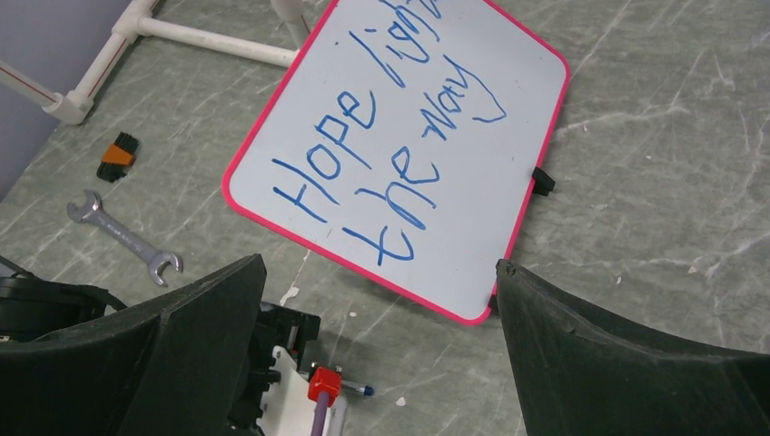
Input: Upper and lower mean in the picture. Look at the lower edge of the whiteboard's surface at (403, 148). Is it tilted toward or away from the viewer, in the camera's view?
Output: Toward.
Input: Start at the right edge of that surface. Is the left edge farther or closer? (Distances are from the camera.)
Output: Closer.
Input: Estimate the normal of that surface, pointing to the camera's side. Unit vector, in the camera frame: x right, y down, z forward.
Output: [0.33, -0.15, -0.93]
